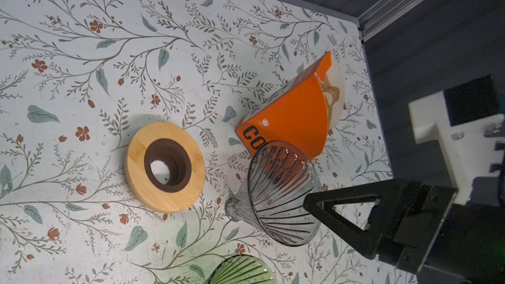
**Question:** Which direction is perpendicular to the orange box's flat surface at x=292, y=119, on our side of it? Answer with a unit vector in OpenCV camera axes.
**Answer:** [-0.41, 0.43, -0.80]

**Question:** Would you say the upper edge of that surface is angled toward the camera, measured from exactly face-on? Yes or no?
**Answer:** Yes

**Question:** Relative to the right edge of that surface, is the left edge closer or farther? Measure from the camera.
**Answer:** Farther

